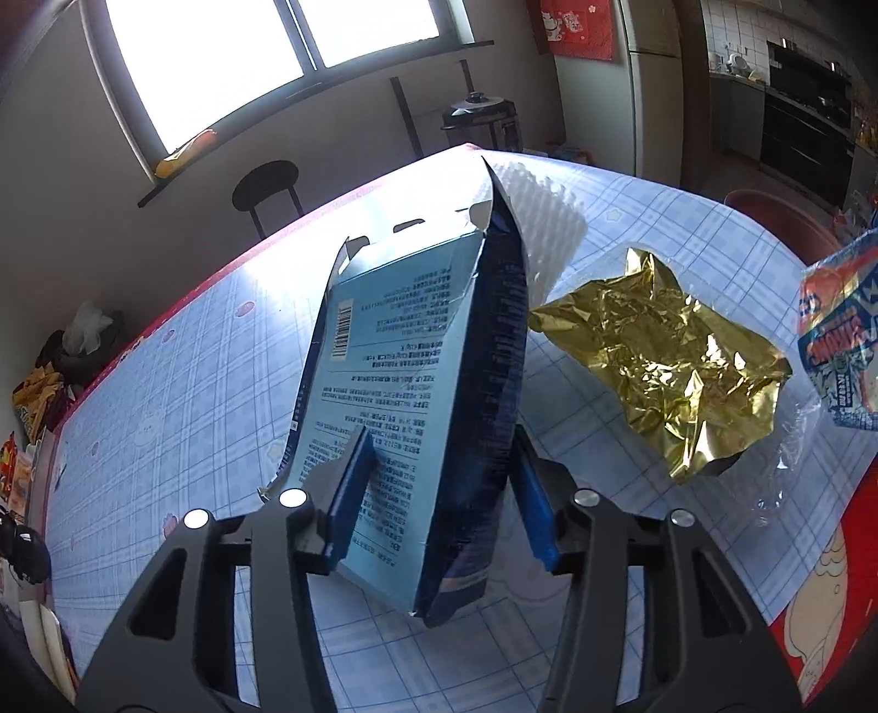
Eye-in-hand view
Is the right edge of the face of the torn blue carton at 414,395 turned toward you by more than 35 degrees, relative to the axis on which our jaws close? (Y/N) Y
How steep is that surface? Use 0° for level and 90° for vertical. 31 degrees
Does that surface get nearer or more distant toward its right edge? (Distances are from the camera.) Nearer
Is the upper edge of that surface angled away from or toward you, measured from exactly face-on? Away
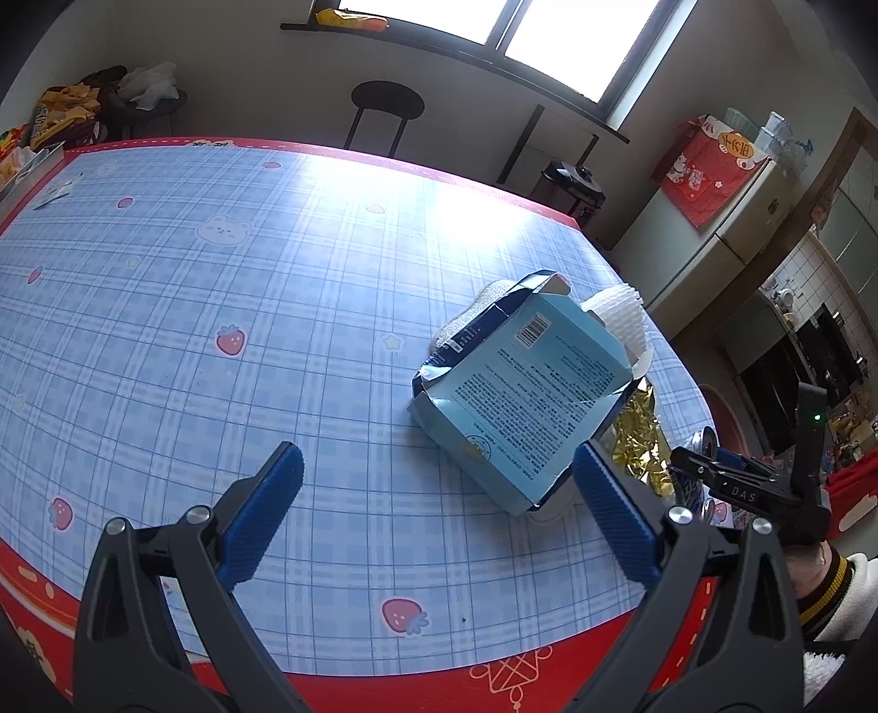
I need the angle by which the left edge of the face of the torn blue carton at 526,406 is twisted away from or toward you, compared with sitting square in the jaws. Away by 1 degree
